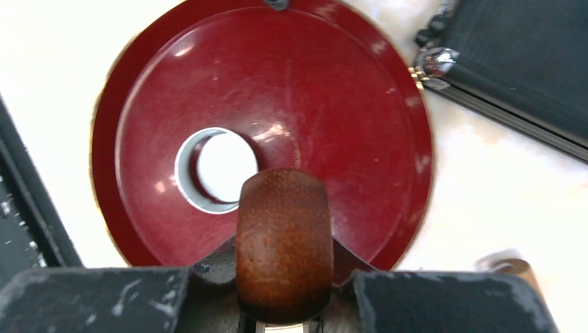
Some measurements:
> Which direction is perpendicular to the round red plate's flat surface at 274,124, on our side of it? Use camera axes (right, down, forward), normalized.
x=-0.02, y=0.06, z=-1.00
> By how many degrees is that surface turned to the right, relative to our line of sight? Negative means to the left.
-5
